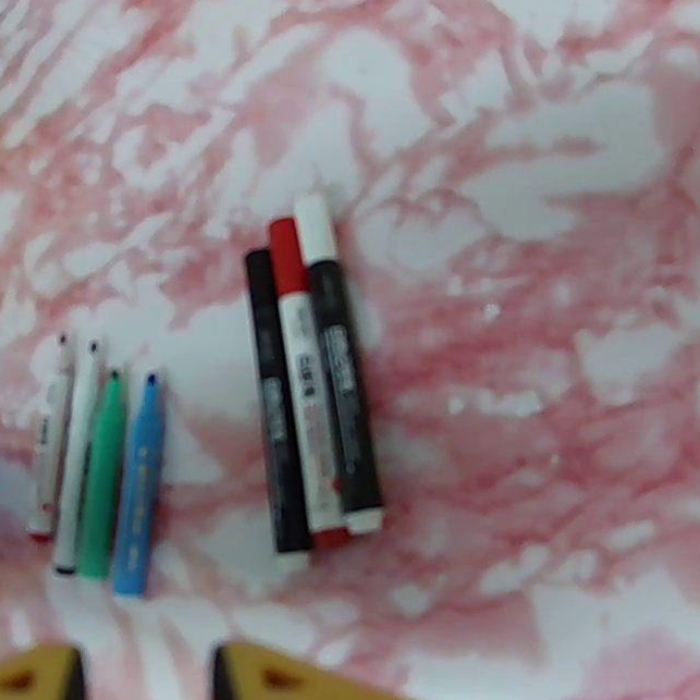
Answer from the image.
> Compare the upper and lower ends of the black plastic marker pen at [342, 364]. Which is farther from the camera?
upper
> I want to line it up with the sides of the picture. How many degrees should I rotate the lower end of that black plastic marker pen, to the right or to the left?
turn it 10° left
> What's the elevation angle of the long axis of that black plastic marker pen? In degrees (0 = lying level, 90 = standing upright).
1°
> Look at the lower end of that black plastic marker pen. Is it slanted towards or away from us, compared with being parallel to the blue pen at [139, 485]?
towards
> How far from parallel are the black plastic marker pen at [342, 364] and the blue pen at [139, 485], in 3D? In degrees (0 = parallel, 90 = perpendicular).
19°
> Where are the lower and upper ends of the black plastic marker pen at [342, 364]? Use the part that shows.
[366, 533] and [309, 195]
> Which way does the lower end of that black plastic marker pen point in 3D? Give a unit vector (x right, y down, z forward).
(0.17, 0.93, -0.31)
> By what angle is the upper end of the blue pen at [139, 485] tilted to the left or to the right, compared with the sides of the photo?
7° right
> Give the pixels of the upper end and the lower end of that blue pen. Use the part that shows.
[153, 374] and [125, 596]
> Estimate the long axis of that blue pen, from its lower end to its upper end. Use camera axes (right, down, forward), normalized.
(0.09, -0.99, 0.12)
